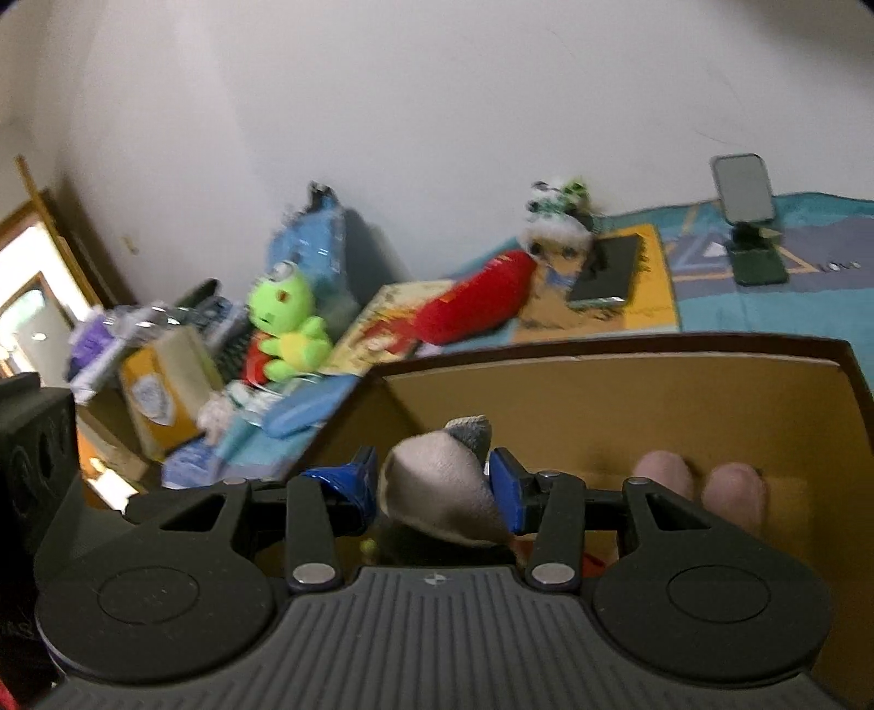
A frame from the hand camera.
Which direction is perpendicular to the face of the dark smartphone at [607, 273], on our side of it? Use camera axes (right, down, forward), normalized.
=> (-0.37, -0.77, -0.52)
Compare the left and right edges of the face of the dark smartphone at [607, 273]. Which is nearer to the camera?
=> right
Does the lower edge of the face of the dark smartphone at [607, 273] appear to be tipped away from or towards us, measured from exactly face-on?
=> towards
